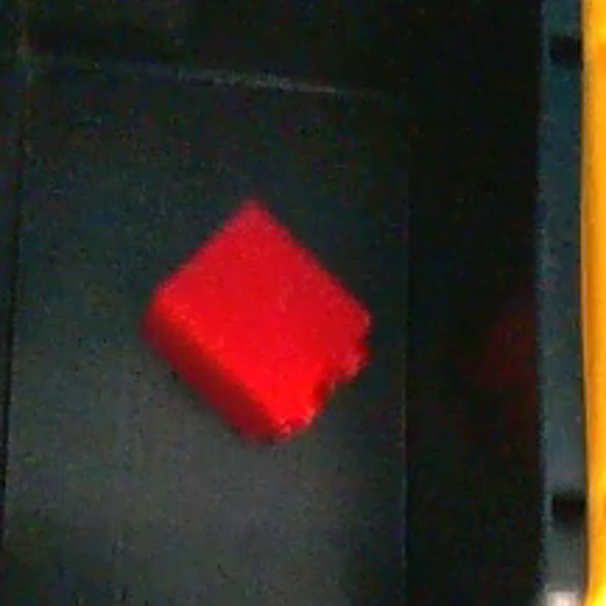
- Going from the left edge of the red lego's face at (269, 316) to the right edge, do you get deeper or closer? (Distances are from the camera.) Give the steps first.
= Normal (right, down, forward): x=0.26, y=-0.24, z=-0.94
Result: deeper
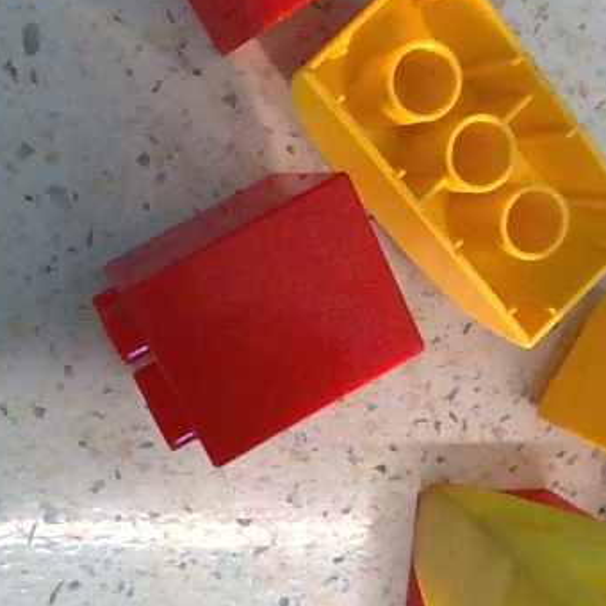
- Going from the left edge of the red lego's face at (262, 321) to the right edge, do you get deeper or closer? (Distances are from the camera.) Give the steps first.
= Normal (right, down, forward): x=0.27, y=0.22, z=-0.94
Result: deeper
